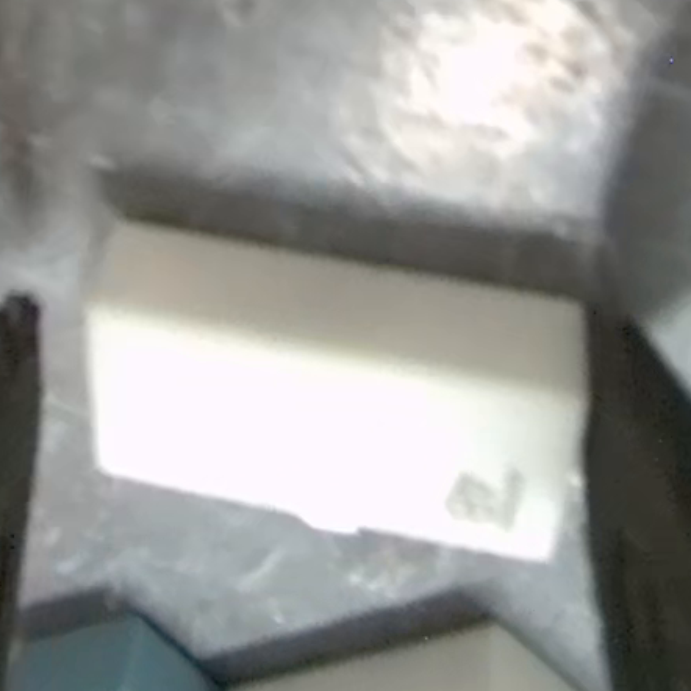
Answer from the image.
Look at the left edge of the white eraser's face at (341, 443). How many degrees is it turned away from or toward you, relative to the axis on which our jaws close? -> 7° away
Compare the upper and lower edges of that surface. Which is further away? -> lower
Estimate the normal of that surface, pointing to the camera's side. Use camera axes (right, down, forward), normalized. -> (-0.12, 0.73, -0.68)
